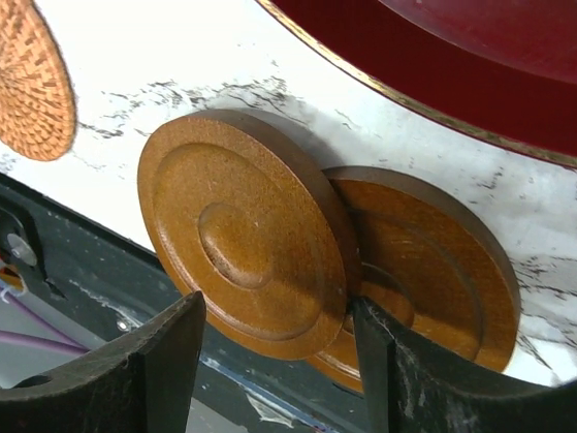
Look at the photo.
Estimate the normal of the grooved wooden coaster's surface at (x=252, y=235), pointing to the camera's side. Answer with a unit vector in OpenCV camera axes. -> [-0.57, 0.42, -0.71]
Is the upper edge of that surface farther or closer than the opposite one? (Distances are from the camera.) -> closer
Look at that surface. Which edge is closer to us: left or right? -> right
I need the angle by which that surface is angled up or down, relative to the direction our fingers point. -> 15° up
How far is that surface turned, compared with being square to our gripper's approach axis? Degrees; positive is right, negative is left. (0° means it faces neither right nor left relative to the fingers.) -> -35
